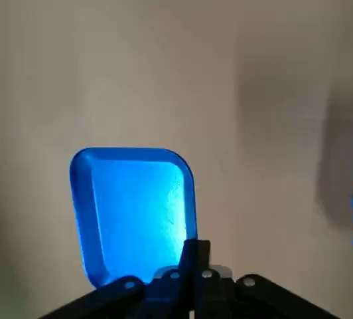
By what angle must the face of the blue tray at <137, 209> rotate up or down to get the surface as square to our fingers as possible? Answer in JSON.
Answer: {"turn": "up", "degrees": 6}
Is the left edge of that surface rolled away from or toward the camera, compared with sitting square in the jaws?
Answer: Away.
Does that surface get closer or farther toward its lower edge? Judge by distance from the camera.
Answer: Farther.
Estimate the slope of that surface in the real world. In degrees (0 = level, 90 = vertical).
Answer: 8 deg.
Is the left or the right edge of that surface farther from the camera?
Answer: Left.
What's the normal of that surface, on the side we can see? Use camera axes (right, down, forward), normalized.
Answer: x=-0.31, y=0.22, z=-0.92
